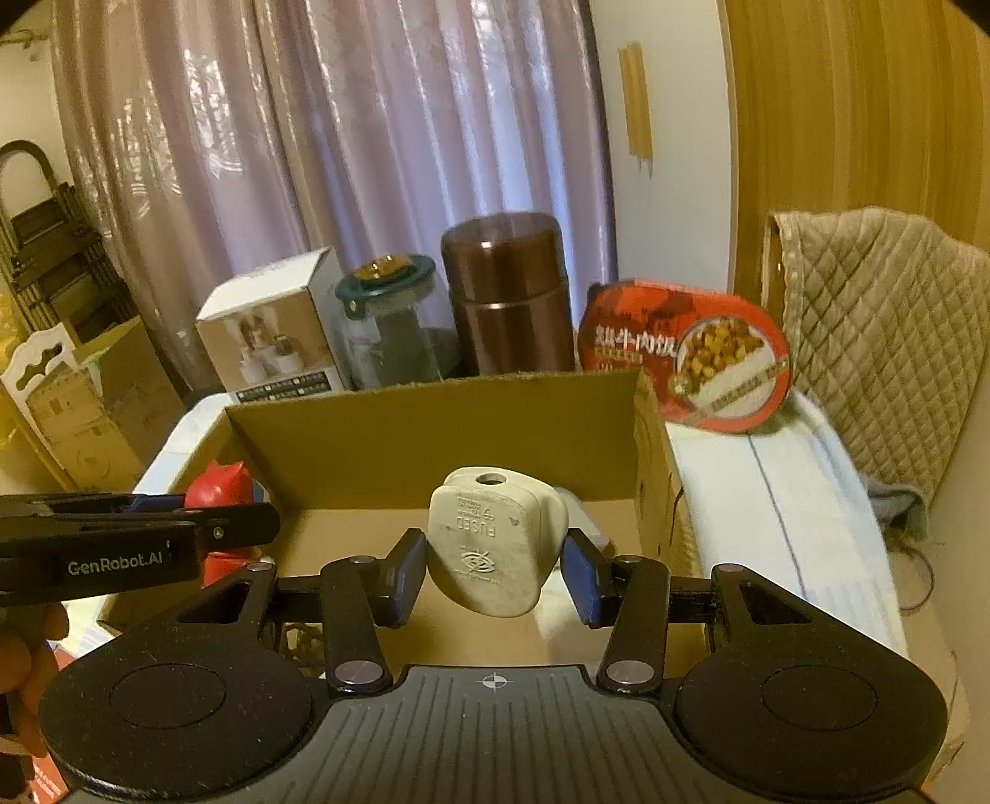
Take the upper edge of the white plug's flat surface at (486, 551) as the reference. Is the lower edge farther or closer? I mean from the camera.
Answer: Farther.
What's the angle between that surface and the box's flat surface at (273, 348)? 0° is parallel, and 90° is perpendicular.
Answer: 38 deg.
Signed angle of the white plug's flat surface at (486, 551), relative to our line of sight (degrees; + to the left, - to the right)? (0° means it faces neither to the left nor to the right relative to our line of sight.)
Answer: 26
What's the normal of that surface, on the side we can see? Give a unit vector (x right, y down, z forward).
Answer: [-0.38, 0.17, -0.91]
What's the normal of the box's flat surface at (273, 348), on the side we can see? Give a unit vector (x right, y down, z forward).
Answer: [0.12, 0.57, -0.81]
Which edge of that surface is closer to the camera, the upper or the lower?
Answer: Upper.
